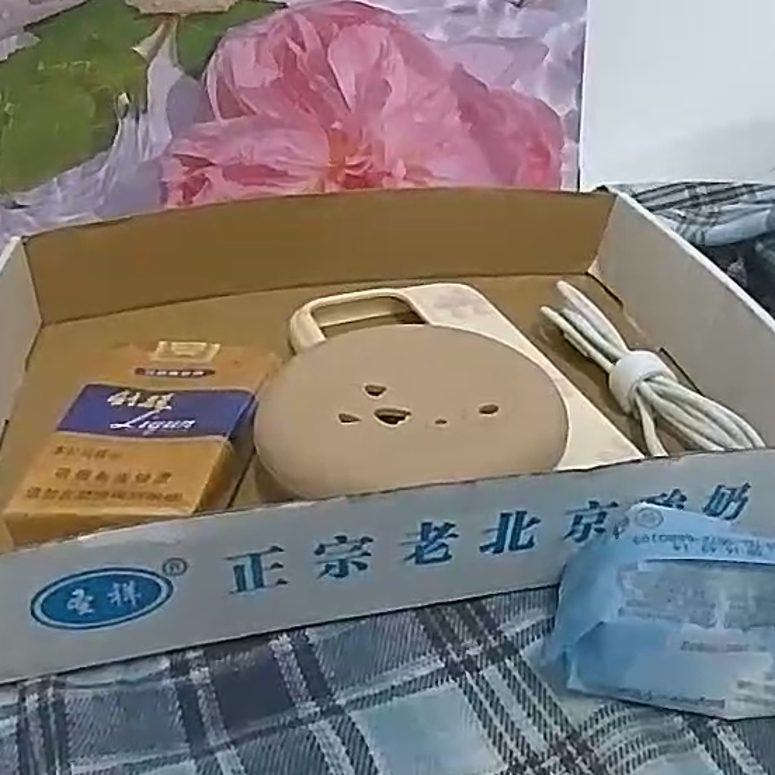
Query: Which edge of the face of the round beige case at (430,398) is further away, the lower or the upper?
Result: upper
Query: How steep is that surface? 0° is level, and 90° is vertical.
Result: 5°
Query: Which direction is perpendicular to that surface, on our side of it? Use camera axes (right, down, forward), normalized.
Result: (0.04, -0.84, -0.55)
